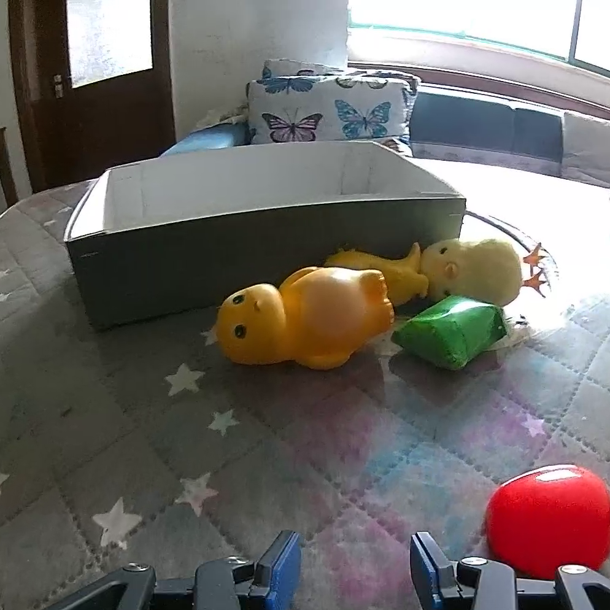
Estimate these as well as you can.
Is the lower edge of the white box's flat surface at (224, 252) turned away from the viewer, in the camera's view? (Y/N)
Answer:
Y
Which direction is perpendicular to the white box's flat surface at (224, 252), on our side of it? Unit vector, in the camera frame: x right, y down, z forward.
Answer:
x=0.26, y=0.56, z=-0.78
